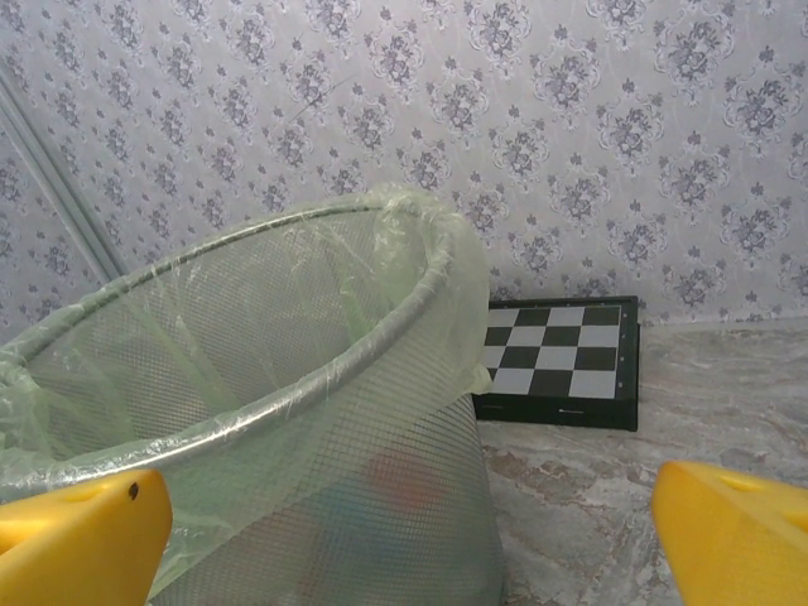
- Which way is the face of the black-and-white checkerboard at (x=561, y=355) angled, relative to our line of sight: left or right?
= Left.
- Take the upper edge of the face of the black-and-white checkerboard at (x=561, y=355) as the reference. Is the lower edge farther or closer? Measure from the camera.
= Closer.
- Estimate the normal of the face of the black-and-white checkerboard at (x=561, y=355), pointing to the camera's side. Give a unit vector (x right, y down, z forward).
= [-0.27, -0.84, -0.47]
